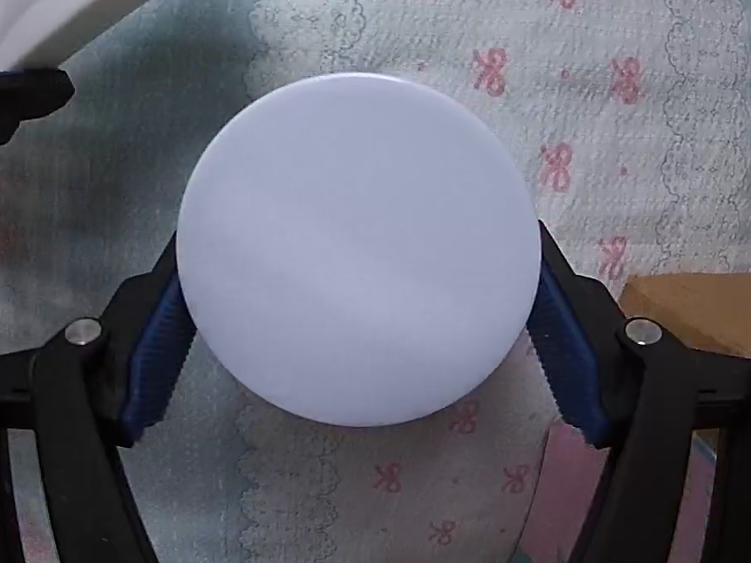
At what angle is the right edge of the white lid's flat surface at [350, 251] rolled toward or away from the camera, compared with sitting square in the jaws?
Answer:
6° toward
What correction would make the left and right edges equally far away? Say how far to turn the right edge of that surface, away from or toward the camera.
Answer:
turn it 7° away from the camera
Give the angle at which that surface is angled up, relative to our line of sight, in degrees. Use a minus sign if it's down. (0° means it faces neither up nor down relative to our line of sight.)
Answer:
-13
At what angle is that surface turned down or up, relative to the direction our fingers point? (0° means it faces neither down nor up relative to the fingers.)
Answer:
19° up
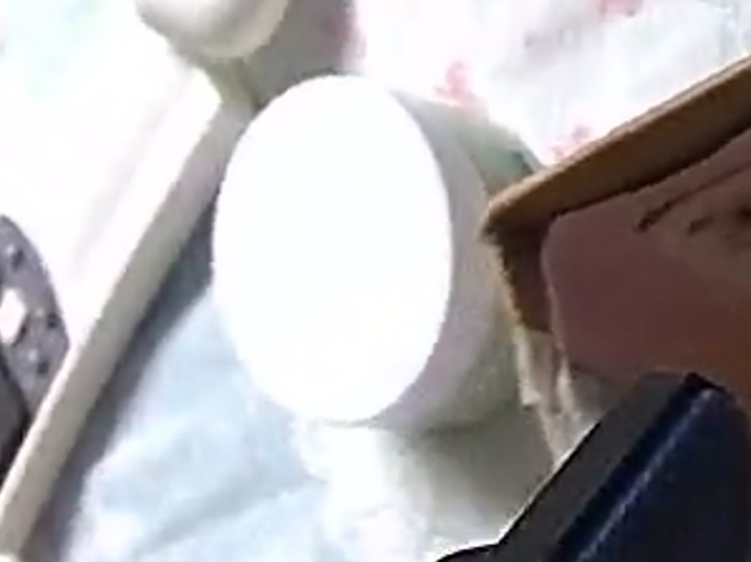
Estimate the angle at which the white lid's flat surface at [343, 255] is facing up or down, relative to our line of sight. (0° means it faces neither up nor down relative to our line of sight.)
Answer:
4° up
